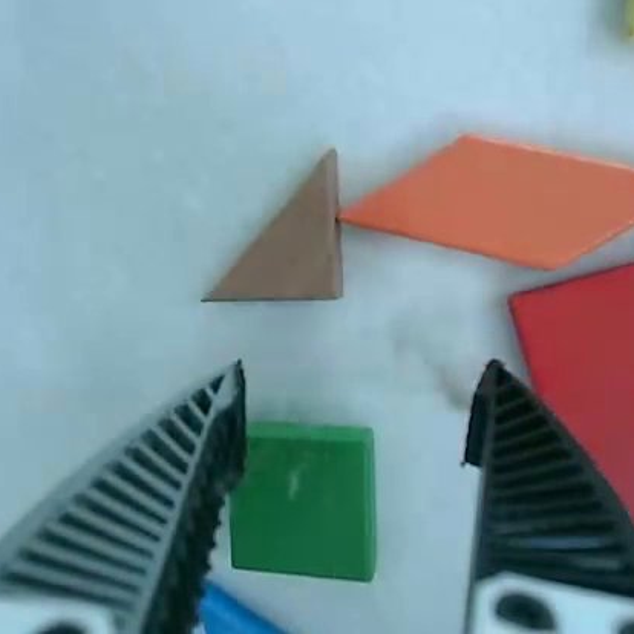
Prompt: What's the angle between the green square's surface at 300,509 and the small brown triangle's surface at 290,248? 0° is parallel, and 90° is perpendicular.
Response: 15°

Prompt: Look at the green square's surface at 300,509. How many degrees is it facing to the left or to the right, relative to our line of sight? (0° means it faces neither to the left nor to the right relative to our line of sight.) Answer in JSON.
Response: {"direction": "left", "degrees": 14}

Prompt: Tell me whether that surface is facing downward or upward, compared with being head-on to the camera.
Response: down

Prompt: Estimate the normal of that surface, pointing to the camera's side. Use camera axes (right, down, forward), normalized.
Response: [-0.20, 0.19, -0.96]

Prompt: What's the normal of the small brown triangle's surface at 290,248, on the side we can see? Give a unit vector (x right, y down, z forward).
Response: [-0.38, 0.02, -0.92]

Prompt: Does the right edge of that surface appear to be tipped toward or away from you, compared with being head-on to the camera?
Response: toward

